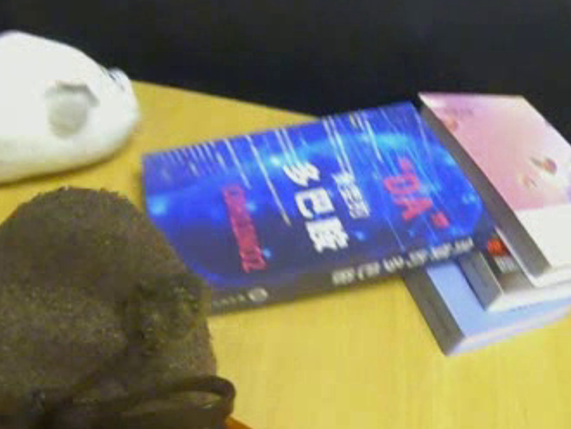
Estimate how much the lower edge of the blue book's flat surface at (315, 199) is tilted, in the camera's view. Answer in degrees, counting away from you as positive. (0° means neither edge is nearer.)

-41

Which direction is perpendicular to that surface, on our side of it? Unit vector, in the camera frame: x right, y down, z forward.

(-0.05, -0.63, -0.77)

